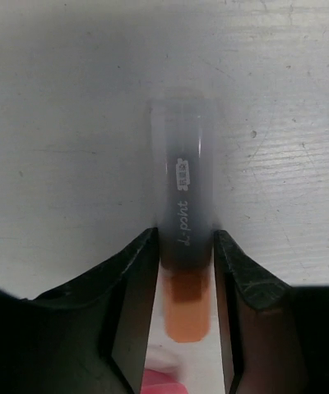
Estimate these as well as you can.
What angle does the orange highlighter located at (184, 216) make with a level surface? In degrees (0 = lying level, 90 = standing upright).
4°

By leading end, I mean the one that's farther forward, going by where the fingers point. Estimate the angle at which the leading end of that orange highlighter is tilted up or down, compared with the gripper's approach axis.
60° up

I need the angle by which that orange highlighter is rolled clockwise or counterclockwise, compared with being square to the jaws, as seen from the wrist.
0°

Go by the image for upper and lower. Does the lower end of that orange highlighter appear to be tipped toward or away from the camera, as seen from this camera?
away

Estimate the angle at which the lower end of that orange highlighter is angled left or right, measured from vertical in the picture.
2° right

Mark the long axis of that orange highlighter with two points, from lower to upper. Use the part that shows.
(187, 341) and (181, 95)

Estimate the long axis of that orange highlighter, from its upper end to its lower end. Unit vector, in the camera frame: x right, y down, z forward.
(0.04, 0.94, 0.34)

